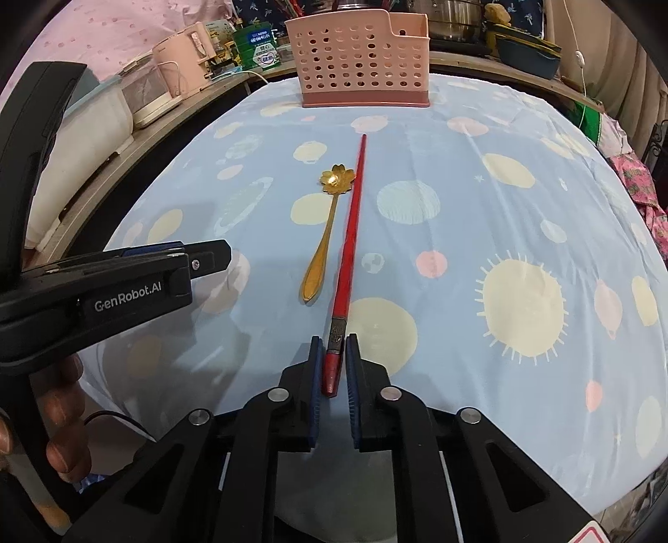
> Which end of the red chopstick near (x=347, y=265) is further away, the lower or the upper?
the upper end
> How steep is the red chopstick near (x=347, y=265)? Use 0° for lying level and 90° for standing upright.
1 deg
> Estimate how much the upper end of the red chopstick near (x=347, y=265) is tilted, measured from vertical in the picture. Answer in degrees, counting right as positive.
8
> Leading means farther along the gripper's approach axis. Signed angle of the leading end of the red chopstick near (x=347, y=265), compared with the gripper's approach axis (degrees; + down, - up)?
-43
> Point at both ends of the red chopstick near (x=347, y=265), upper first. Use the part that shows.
(x=364, y=134) and (x=328, y=396)
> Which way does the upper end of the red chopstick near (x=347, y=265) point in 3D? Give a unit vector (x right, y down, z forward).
x=0.14, y=-0.82, z=0.55
